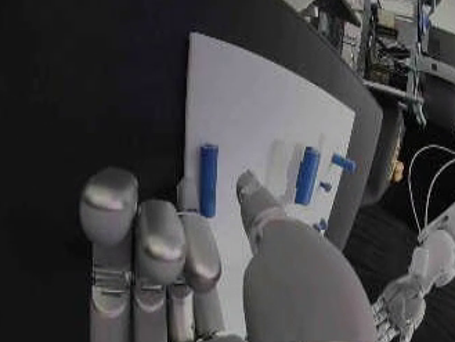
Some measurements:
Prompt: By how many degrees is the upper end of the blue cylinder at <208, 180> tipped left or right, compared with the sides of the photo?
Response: 1 degree right

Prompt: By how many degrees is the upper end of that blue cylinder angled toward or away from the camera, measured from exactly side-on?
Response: 19 degrees toward

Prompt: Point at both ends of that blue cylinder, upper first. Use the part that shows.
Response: <208, 144> and <207, 216>

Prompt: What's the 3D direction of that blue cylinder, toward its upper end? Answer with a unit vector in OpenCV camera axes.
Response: (0.05, -0.96, -0.27)

